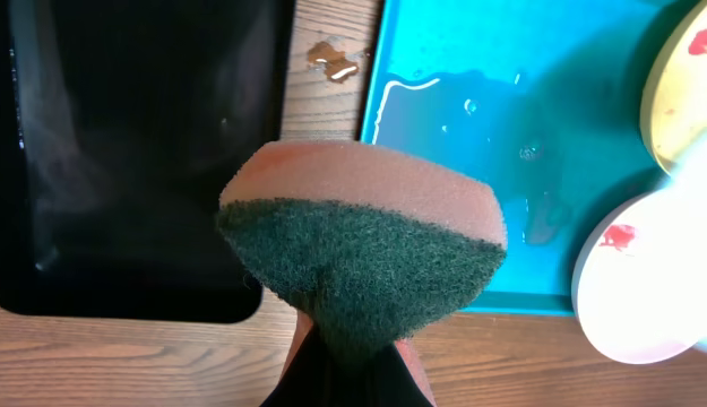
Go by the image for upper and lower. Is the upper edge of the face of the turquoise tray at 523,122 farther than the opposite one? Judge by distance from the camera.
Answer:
no
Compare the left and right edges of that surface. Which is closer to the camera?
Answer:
left
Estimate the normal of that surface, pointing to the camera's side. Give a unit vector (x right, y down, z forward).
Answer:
x=0.17, y=0.33, z=-0.93
